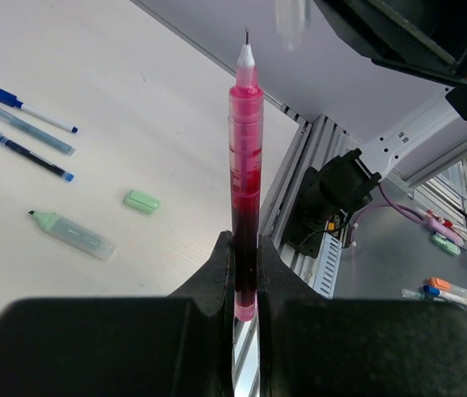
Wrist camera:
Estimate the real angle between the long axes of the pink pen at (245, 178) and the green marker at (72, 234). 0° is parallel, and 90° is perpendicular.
58°.
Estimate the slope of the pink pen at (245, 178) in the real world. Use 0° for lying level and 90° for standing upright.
58°.
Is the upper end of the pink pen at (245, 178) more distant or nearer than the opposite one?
Nearer.
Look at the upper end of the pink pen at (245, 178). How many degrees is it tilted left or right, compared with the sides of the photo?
0°.
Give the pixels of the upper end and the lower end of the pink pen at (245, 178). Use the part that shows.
(244, 29) and (246, 320)
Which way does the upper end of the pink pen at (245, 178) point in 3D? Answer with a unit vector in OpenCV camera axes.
x=-0.03, y=-0.79, z=-0.61
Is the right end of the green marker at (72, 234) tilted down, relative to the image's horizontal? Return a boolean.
True
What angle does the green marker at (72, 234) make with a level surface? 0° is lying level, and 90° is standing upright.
1°.
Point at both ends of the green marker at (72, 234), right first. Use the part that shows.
(111, 254) and (29, 211)
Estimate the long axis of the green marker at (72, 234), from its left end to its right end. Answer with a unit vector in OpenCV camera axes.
x=0.84, y=0.52, z=0.16
